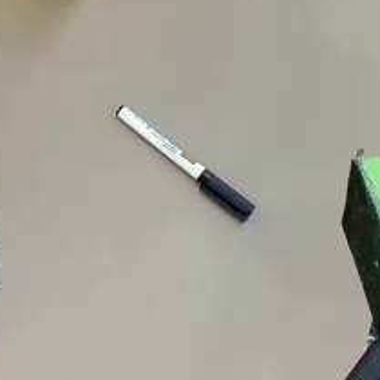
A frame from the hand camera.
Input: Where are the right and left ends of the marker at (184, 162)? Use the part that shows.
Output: (250, 214) and (119, 108)
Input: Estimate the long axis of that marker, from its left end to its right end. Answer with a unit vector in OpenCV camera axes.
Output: x=0.75, y=0.63, z=-0.20
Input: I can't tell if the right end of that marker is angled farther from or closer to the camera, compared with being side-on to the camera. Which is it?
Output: closer
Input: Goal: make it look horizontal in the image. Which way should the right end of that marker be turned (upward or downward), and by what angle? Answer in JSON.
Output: {"turn": "up", "degrees": 39}
